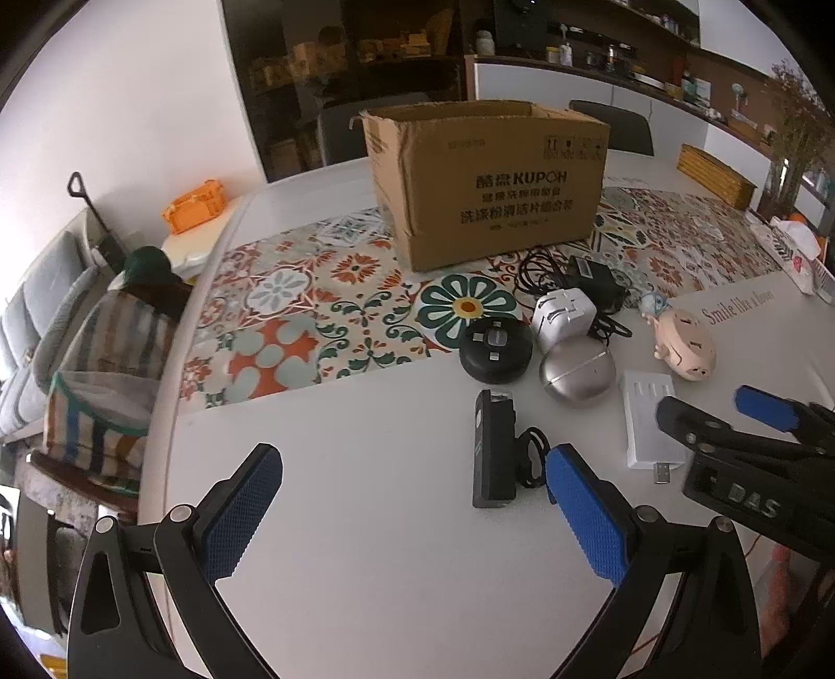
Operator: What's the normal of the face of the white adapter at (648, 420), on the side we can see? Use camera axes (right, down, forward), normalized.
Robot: [-0.10, -0.65, -0.75]
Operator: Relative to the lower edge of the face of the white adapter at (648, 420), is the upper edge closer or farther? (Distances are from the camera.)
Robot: farther
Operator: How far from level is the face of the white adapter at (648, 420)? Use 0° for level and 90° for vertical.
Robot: 1°
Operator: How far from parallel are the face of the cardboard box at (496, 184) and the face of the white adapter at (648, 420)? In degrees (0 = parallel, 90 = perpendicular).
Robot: 89°
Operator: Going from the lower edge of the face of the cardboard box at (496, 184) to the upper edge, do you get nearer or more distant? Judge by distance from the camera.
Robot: nearer
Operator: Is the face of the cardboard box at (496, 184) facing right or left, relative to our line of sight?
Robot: right
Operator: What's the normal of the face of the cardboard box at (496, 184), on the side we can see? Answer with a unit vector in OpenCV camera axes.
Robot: [0.27, 0.72, -0.64]
